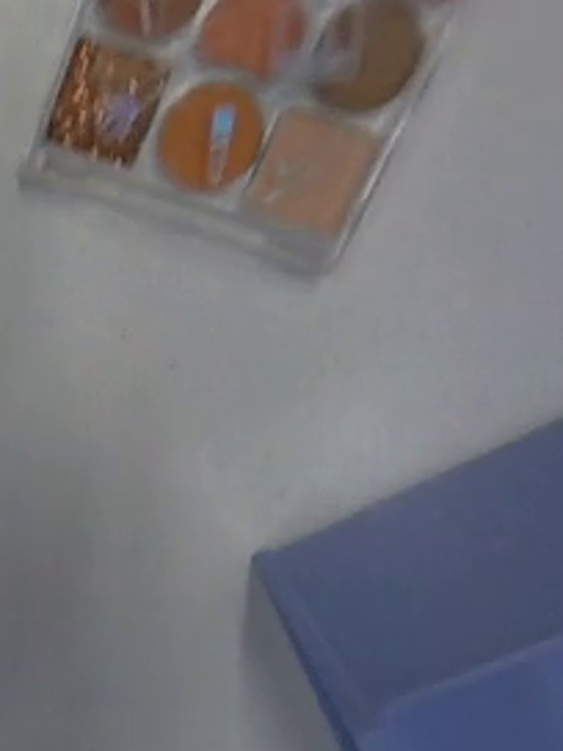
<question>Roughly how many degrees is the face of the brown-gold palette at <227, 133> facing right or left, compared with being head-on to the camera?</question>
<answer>12 degrees right</answer>
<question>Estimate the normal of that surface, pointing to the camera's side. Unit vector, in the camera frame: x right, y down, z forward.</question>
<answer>x=0.25, y=0.28, z=-0.93</answer>
